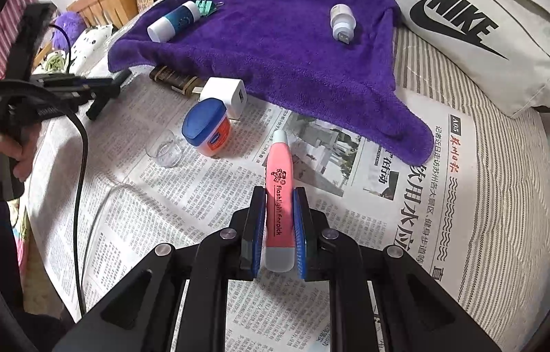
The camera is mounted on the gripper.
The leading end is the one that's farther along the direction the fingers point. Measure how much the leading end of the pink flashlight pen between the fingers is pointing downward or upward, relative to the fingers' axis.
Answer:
41° up
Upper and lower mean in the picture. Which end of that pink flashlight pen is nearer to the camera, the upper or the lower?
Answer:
lower
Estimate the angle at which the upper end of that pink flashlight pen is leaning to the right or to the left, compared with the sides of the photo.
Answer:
0°
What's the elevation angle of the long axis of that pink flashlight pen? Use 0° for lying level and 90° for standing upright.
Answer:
3°
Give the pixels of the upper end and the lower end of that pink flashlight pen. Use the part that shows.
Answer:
(279, 129) and (280, 272)
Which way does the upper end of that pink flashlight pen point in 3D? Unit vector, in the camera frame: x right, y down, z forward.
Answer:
[0.00, -0.91, 0.42]
